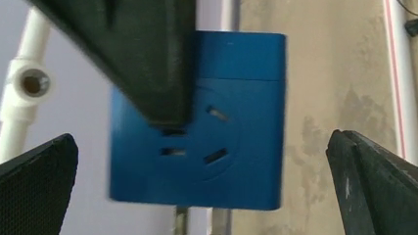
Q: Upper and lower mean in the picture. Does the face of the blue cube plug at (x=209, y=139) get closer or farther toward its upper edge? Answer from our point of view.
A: closer
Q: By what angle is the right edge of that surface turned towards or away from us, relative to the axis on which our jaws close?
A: 3 deg towards us
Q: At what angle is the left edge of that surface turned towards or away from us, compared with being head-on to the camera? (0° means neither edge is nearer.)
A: 6 deg away from us
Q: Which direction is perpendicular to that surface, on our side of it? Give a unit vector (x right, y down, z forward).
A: [-0.10, 0.11, -0.99]
